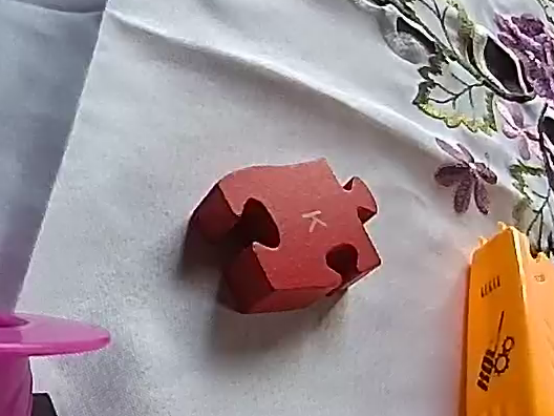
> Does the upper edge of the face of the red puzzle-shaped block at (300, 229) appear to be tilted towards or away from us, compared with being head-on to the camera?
Away
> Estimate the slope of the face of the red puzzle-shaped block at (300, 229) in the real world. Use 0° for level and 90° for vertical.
0°
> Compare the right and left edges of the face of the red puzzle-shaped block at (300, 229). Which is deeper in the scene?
Right
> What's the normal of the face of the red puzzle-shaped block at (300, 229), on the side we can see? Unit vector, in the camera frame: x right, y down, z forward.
[0.49, -0.46, -0.74]
